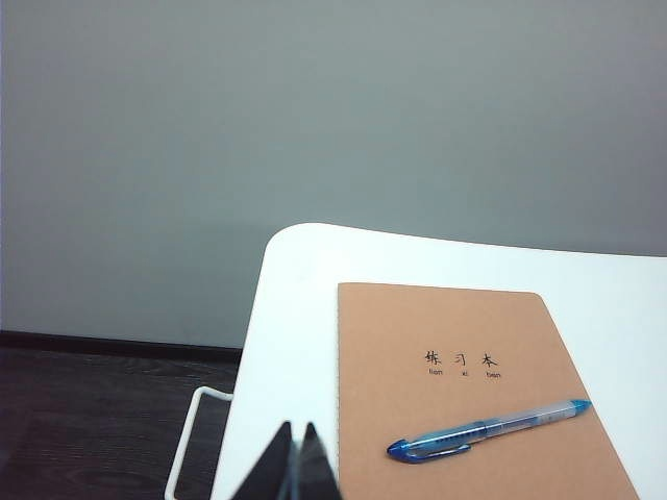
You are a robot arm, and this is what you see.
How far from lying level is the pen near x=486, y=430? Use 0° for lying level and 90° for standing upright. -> 1 deg
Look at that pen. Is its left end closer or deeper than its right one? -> closer
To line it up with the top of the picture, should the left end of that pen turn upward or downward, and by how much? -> turn it up by 15 deg
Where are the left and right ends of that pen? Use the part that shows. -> x=388, y=457 and x=590, y=402
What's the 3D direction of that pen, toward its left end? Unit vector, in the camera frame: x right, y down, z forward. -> x=-0.95, y=0.12, z=-0.28
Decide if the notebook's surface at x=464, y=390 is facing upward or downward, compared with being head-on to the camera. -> up
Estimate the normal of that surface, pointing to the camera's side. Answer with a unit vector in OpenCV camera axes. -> x=0.07, y=-0.79, z=-0.60
